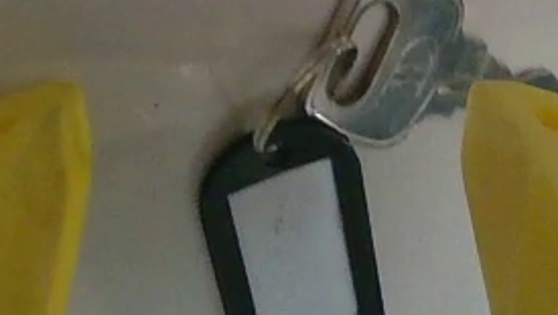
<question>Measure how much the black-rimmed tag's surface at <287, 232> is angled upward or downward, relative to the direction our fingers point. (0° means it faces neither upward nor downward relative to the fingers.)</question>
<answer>10° upward</answer>
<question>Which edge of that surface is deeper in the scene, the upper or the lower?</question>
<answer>the lower edge</answer>
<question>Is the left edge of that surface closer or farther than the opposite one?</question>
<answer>closer</answer>
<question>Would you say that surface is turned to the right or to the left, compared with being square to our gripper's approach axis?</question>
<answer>to the right</answer>
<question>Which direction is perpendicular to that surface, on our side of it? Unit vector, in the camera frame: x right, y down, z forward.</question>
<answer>(0.39, 0.57, -0.73)</answer>
